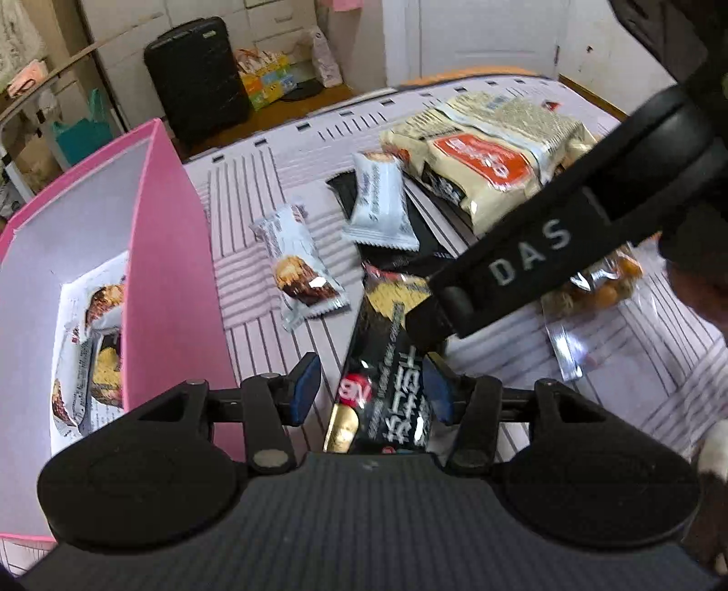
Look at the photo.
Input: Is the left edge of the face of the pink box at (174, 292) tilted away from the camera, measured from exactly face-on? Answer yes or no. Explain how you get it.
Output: Normal (right, down, forward): x=0.91, y=-0.38, z=0.15
Result: No.
